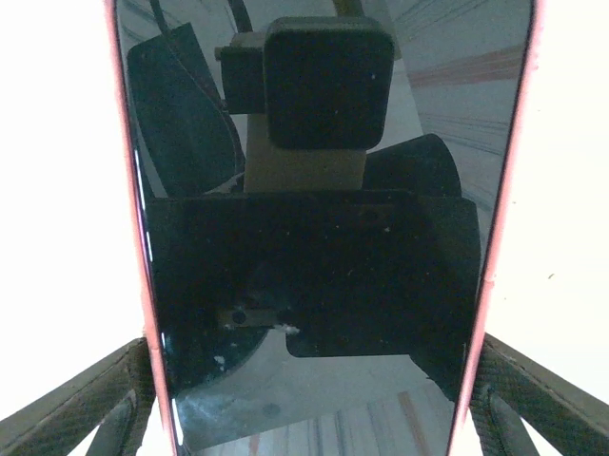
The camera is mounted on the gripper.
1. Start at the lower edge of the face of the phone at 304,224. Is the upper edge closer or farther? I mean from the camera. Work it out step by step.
Normal (right, down, forward): x=0.04, y=0.27, z=-0.96
Result: closer
